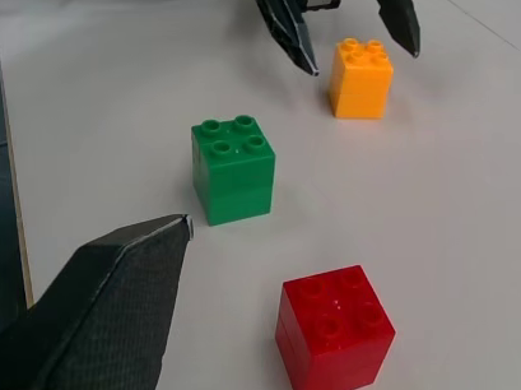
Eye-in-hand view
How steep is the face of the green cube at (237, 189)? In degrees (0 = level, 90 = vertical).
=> 88 degrees
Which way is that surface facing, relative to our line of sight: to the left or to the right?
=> right
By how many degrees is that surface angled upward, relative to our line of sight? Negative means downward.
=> -42
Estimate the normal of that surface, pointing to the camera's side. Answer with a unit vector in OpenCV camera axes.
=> [0.34, 0.65, -0.68]
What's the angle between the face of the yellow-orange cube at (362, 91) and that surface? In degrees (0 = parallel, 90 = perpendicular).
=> 14 degrees
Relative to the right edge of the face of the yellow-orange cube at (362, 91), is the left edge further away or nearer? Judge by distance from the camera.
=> nearer
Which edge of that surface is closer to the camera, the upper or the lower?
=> upper
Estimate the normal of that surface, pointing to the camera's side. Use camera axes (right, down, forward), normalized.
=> [0.10, 0.69, -0.72]
